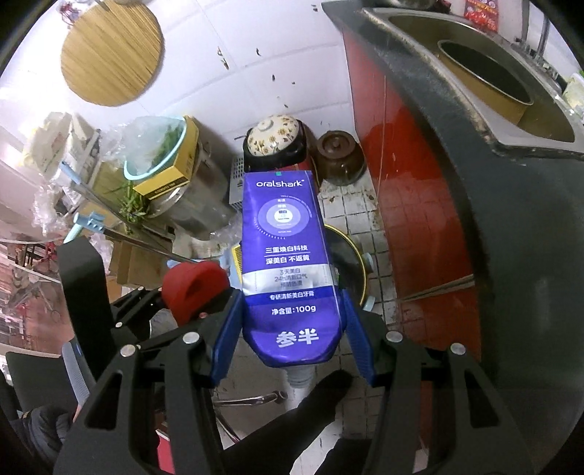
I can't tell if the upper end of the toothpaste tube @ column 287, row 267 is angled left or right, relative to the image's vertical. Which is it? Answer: left
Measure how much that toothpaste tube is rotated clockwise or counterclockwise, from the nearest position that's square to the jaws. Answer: 11° counterclockwise
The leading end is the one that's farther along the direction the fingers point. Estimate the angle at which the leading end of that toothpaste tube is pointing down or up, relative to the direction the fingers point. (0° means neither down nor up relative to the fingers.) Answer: 52° up
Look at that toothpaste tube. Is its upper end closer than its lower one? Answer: nope
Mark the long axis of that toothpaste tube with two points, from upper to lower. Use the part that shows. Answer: column 274, row 167 and column 302, row 366
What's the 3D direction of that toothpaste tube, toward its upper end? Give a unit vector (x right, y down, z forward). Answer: [-0.14, -0.91, 0.40]
